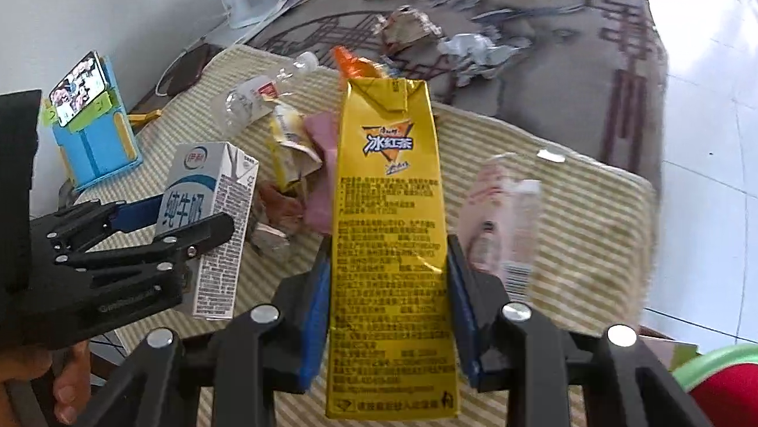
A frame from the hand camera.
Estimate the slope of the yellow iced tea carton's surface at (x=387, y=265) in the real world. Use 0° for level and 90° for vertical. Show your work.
Normal (right, down, forward): (-0.02, -0.40, -0.92)
Up: (-0.23, -0.52, -0.82)
Result: 15°
